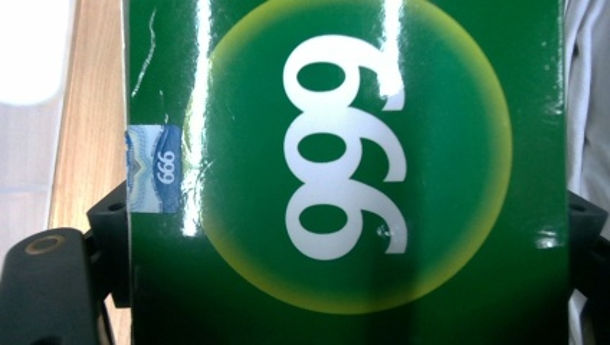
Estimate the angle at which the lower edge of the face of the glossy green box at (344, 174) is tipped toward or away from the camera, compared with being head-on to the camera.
4 deg away.
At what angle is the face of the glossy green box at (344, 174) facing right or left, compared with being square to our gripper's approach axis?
0 deg.
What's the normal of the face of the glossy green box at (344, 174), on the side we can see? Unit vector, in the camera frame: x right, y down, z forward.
x=0.00, y=0.07, z=-1.00
